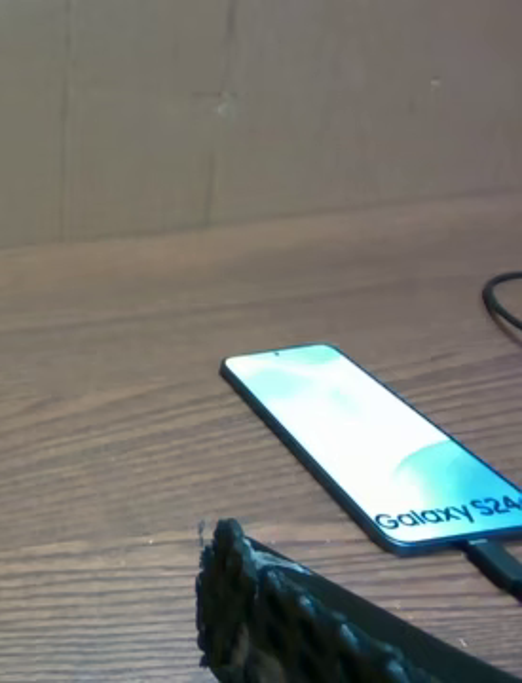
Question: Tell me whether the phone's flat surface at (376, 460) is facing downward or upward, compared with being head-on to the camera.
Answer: Upward.

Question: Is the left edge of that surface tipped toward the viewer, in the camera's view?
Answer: Yep.

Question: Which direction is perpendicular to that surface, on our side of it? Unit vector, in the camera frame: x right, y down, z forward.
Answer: x=0.13, y=-0.85, z=-0.50

